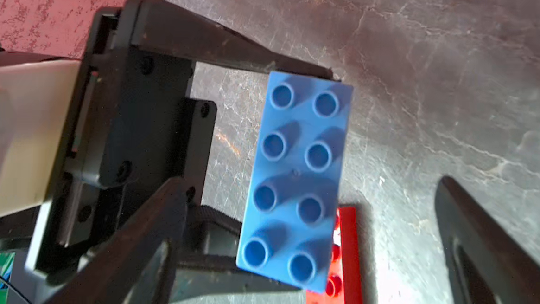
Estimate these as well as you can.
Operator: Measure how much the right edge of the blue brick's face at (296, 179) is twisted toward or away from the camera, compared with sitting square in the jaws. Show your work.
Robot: Normal (right, down, forward): [-0.24, 0.18, -0.95]
Line between the fingertips: [0.99, 0.03, -0.12]
Result: 7° toward
